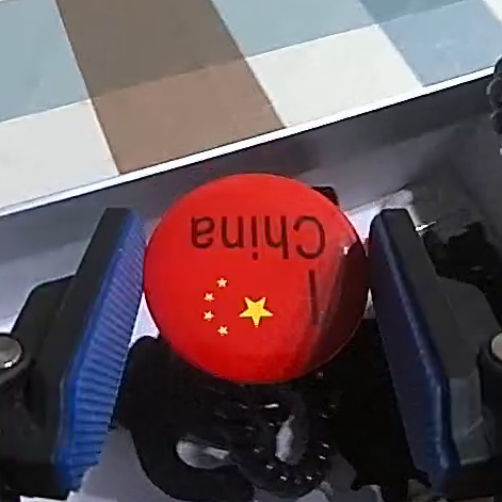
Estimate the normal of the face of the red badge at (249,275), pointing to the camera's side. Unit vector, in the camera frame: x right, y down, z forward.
[-0.02, -0.38, -0.92]
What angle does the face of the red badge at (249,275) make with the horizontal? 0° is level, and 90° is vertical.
9 degrees
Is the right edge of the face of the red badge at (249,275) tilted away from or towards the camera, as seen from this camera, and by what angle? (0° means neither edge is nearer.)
1 degree towards the camera
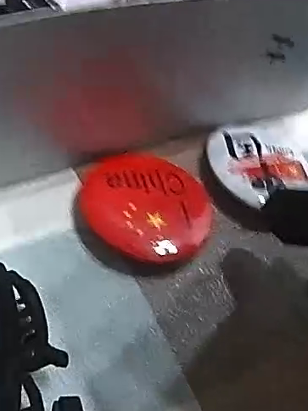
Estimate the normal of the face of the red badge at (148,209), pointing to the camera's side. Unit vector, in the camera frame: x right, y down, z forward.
[0.27, -0.61, -0.75]
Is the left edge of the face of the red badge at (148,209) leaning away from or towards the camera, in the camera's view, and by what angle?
19 degrees towards the camera
